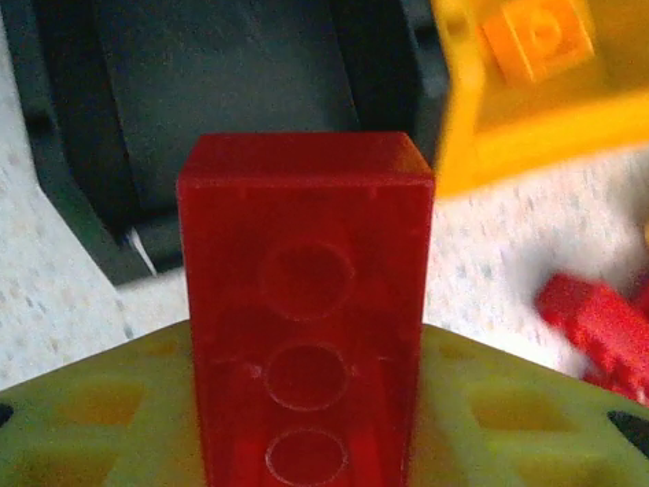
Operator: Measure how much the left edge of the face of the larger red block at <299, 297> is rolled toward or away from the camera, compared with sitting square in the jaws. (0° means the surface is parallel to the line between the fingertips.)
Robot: 3 deg toward
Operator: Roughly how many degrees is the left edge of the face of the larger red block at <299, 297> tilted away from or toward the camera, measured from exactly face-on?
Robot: 2 deg toward
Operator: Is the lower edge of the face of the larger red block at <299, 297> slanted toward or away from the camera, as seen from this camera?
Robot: away
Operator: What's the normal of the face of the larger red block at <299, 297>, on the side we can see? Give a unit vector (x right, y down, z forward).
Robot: [0.07, 0.44, -0.89]
